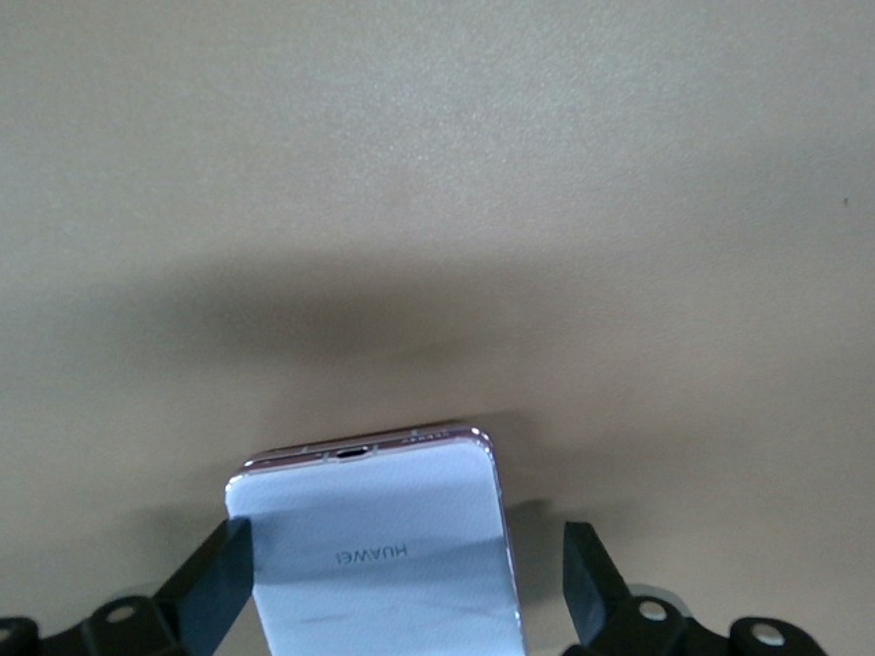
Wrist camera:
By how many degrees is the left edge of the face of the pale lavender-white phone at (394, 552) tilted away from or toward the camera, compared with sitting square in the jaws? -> 1 degree toward the camera
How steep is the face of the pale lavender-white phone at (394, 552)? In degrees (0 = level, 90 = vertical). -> 3 degrees
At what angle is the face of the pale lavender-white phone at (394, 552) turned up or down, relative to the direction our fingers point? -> 5 degrees down
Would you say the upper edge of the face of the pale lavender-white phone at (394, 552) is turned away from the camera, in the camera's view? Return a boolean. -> False
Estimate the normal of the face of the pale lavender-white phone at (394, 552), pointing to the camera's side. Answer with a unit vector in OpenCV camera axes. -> x=0.01, y=0.17, z=-0.99
